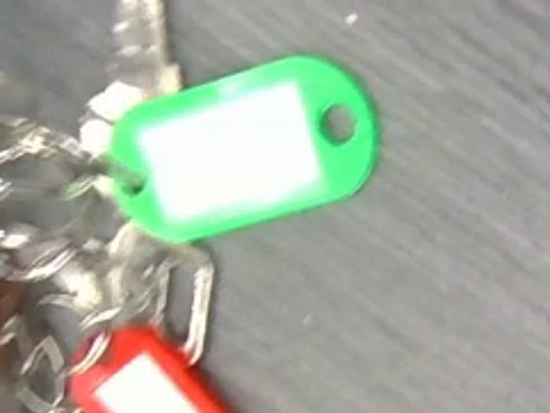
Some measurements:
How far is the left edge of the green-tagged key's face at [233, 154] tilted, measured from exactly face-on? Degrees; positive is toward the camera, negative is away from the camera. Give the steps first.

Normal (right, down, forward): x=-0.50, y=0.07, z=-0.86
Result: -32

